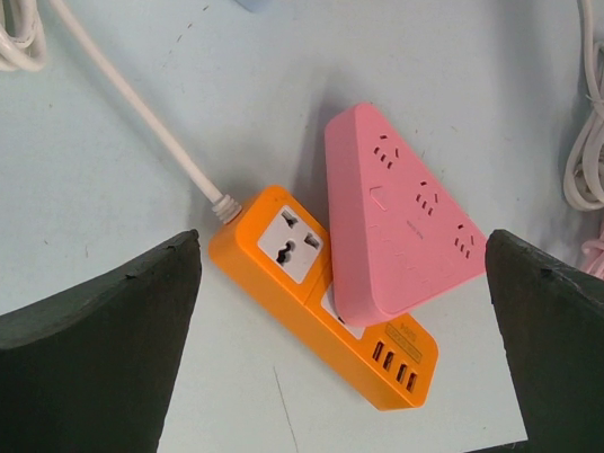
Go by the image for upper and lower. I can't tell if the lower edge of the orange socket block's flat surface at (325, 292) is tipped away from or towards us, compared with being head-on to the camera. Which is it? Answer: Towards.
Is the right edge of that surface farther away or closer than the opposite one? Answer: Farther away.
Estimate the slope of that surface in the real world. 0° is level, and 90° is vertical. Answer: 21 degrees.
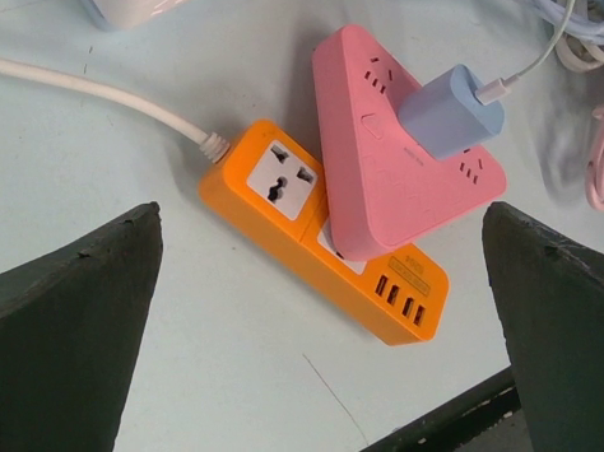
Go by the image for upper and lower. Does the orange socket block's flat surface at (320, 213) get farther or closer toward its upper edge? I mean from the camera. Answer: Farther.
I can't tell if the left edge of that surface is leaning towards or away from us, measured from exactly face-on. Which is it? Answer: Towards.
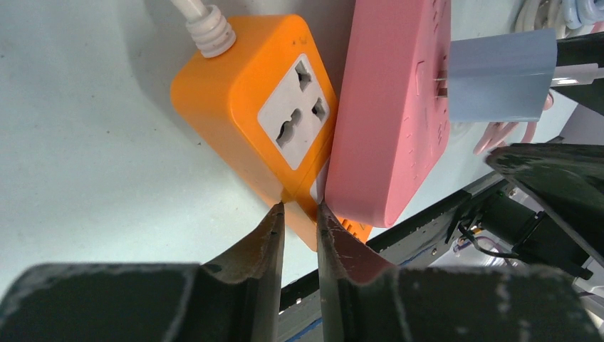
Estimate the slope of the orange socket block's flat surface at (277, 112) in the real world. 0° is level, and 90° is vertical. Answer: 20 degrees.
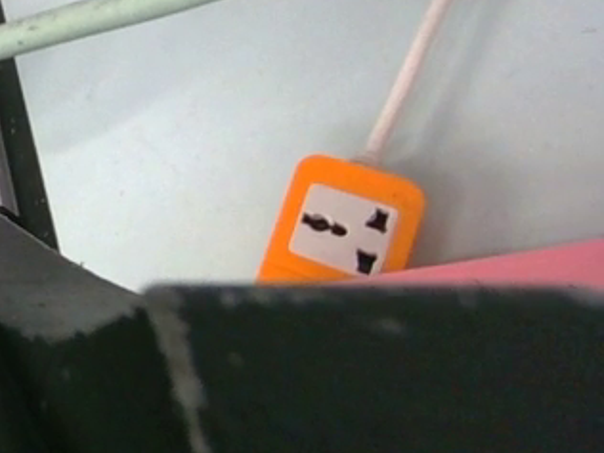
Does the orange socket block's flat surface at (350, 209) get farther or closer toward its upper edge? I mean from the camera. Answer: Farther.
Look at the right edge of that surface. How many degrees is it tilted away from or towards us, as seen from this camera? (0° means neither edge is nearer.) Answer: Away by 3 degrees.
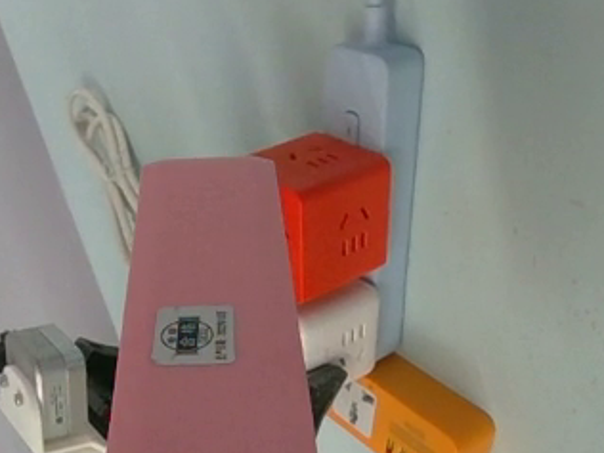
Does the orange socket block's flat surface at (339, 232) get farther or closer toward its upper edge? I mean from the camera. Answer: Closer.
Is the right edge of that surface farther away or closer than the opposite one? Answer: Farther away.
